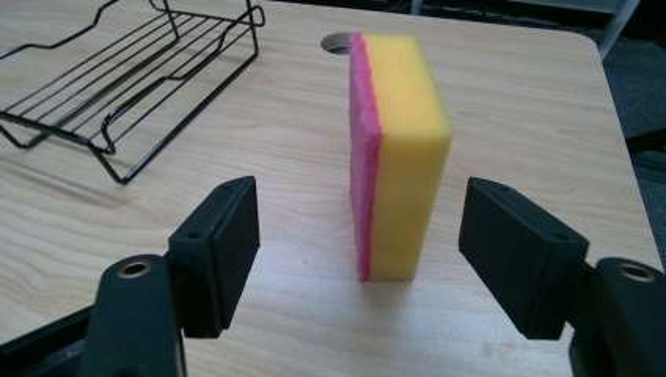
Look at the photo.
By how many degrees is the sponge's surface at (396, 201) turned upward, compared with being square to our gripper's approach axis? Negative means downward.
-31
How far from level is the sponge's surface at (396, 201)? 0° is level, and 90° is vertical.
89 deg
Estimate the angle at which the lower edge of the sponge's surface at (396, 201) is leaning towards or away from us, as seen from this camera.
away from us by 51 deg
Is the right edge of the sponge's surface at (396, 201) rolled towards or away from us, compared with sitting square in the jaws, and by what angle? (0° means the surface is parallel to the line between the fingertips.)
towards us by 1 deg
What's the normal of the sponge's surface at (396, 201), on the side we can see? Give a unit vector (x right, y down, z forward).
[-0.02, 0.75, -0.66]
